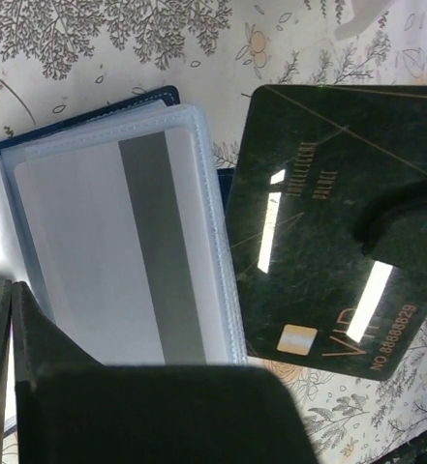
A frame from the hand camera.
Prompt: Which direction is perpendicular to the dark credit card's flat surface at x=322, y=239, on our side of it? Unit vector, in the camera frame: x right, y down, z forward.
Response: x=0.06, y=0.45, z=-0.89

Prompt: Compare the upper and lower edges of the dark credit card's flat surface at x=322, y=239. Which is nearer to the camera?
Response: the upper edge

